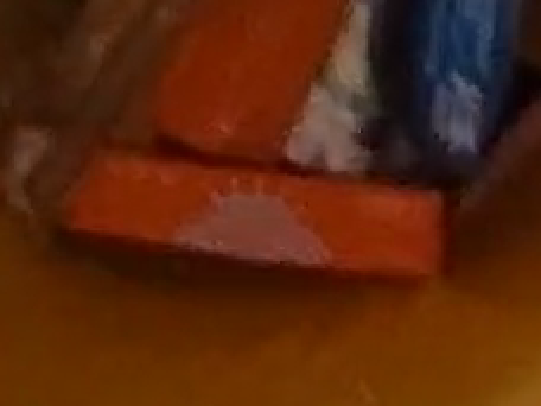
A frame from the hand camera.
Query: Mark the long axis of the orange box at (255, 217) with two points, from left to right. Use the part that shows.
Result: (66, 186) and (446, 237)
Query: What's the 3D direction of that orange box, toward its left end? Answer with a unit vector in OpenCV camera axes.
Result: [-0.98, -0.12, 0.15]
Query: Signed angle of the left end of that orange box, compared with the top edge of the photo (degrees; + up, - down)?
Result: 8
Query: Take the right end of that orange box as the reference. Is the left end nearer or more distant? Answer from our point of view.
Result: More distant
